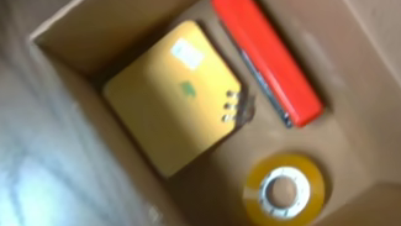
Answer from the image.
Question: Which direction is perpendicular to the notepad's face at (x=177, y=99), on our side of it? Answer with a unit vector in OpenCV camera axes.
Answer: x=-0.05, y=-0.12, z=-0.99

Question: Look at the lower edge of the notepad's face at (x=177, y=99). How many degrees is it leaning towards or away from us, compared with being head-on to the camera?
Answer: towards by 9°

